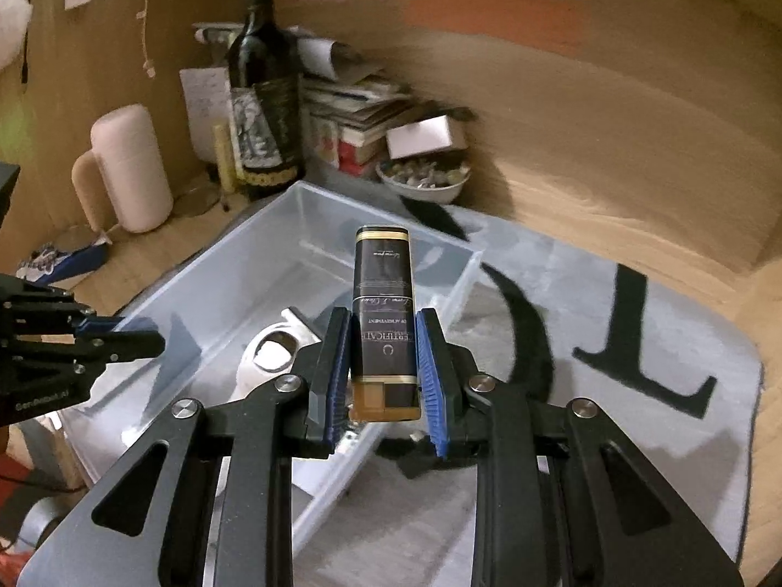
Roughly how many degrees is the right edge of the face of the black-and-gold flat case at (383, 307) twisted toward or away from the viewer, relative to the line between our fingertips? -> Toward the viewer by 1 degree.
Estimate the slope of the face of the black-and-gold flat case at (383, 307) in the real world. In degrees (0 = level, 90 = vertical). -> 15 degrees.
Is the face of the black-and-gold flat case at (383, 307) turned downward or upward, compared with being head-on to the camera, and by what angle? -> Upward by 23 degrees.
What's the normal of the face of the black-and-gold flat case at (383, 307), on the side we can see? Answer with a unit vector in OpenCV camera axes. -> x=0.01, y=-0.43, z=-0.90
